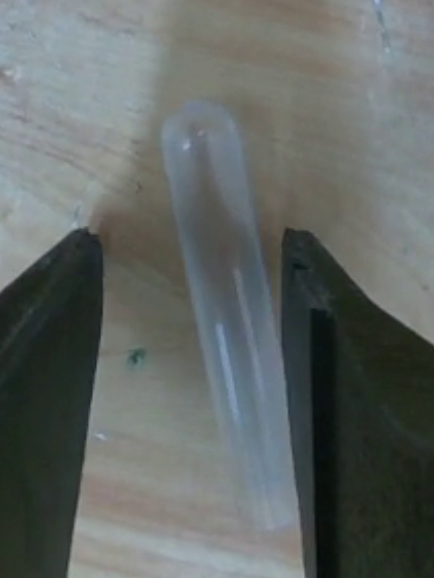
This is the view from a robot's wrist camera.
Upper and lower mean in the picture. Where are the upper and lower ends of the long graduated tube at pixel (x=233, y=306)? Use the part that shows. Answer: (x=193, y=102) and (x=276, y=528)
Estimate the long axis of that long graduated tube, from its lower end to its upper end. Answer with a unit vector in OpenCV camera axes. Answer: [-0.18, -0.89, -0.41]
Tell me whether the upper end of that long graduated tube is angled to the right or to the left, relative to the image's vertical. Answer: left
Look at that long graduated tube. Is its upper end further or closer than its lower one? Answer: closer
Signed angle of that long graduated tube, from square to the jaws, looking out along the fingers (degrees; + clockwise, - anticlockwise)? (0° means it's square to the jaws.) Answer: -12
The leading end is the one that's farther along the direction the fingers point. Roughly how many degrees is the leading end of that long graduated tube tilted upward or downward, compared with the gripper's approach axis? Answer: up by 56 deg
